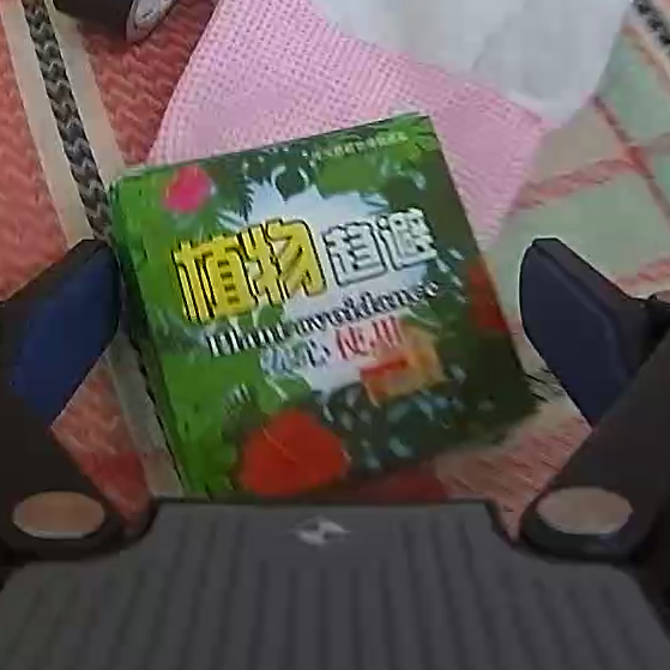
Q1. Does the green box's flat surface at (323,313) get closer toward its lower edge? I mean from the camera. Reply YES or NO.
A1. YES

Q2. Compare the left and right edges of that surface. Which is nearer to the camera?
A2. The left edge.

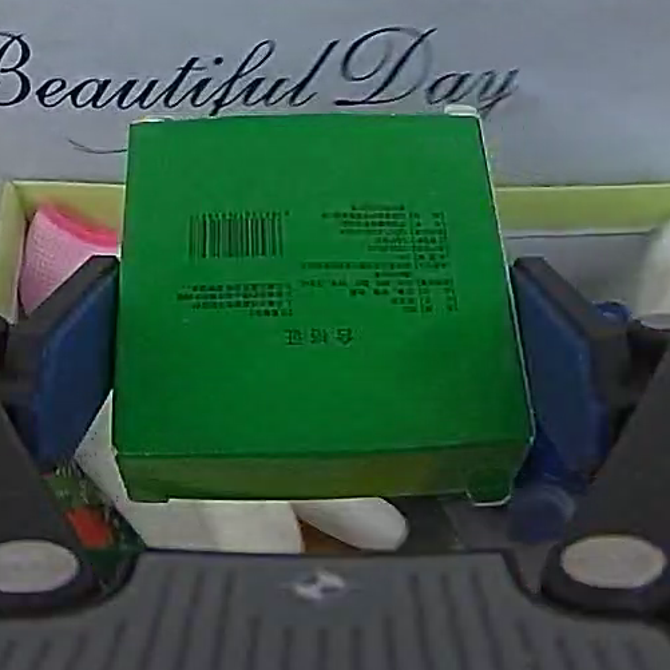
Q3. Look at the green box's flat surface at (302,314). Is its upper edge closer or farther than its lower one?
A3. Farther.

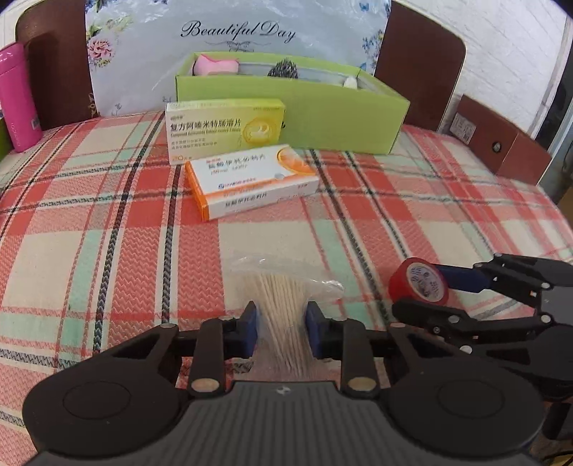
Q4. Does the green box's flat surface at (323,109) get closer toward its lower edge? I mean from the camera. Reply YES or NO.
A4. NO

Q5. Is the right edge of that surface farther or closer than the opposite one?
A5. Farther.

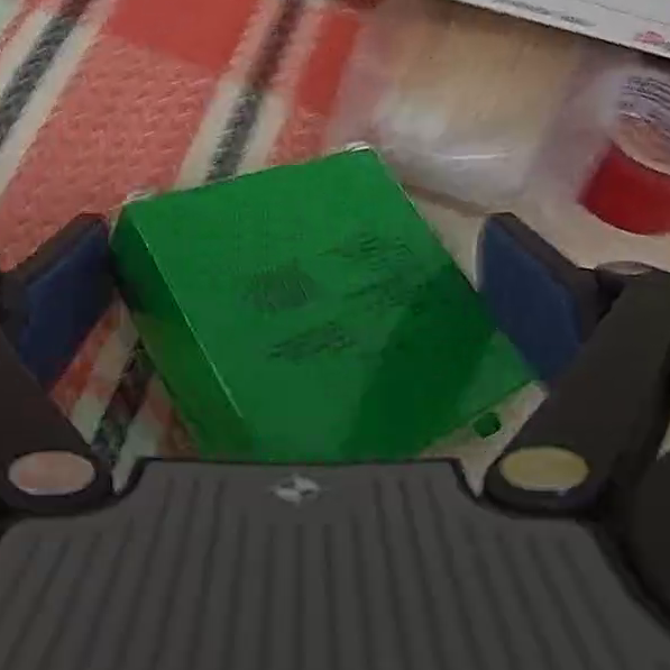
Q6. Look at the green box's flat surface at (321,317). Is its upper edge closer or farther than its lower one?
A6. Farther.

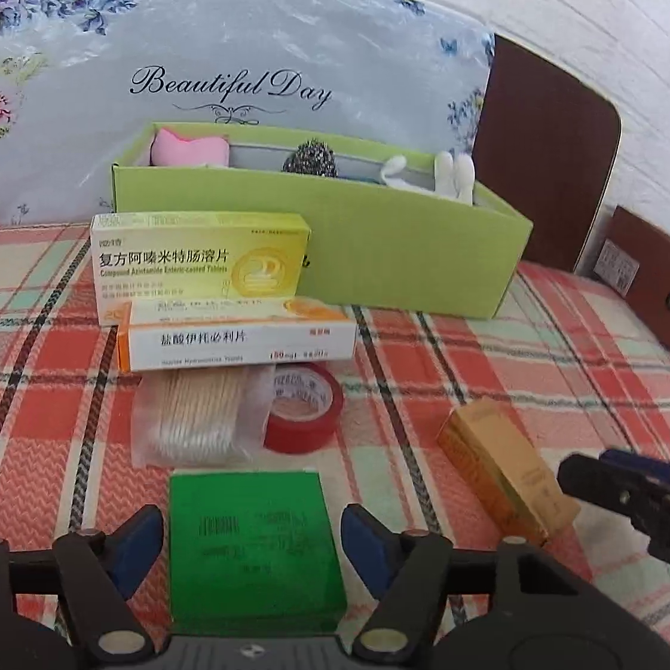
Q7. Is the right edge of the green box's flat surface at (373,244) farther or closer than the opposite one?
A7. Farther.

